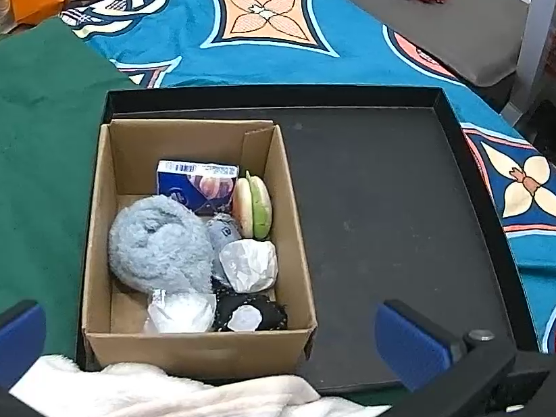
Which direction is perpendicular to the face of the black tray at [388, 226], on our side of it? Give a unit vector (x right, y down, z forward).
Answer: [0.13, -0.57, -0.81]
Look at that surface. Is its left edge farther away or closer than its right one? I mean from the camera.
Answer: closer
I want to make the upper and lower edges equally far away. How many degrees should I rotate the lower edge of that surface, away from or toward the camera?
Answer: turn it away from the camera by 35 degrees
